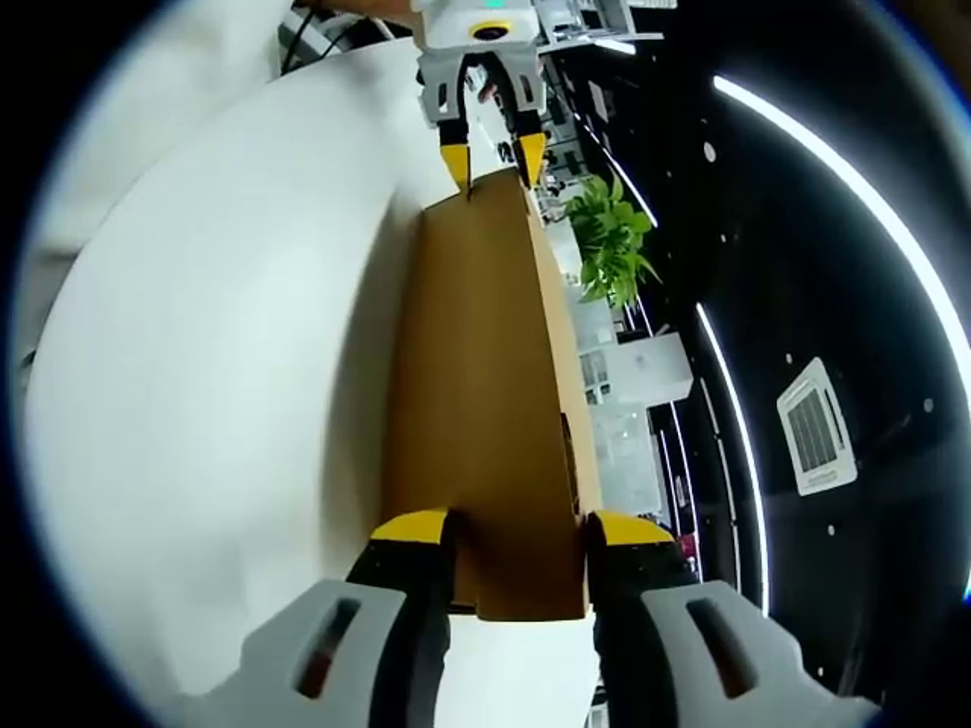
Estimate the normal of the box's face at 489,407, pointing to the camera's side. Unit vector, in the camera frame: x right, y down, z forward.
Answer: (-0.48, -0.44, -0.76)
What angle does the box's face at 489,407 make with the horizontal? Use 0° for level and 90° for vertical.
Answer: 86°
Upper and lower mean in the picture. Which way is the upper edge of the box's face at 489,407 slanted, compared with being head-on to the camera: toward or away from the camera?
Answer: Away
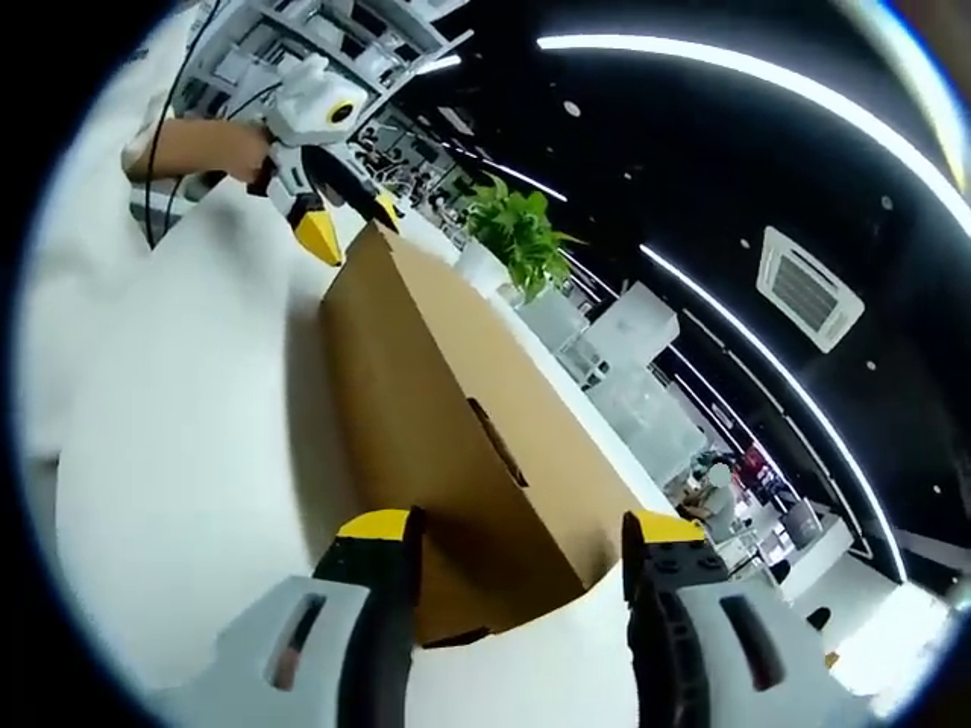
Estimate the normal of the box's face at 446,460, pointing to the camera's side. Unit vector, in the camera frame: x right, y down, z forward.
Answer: (-0.63, -0.27, -0.73)
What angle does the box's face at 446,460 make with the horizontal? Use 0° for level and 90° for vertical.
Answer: 88°
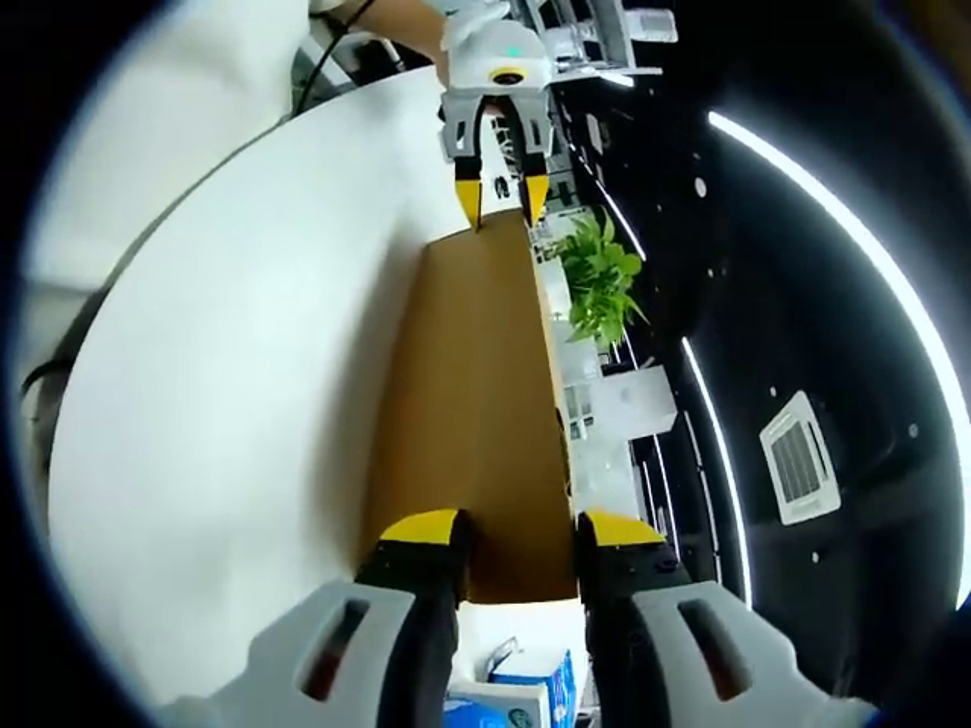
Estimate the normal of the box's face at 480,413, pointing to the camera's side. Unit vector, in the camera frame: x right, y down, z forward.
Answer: (-0.44, -0.58, -0.68)
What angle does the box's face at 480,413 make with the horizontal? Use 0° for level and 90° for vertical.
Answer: 85°
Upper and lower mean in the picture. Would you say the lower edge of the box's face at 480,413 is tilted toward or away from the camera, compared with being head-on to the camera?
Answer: Toward
